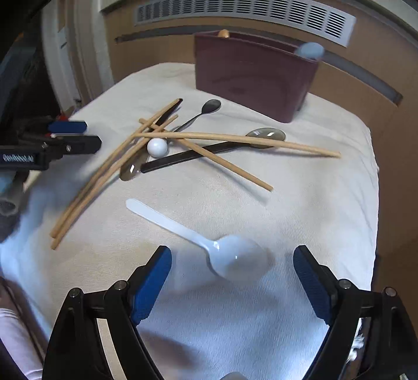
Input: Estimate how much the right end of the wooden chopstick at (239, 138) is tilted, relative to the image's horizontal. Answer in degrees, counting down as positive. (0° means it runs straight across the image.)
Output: 6
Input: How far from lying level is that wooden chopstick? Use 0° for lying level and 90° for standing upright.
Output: 3 deg
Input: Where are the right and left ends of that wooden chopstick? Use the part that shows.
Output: (341, 155) and (136, 135)
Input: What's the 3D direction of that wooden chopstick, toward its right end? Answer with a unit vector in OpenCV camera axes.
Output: x=1.00, y=0.07, z=-0.04
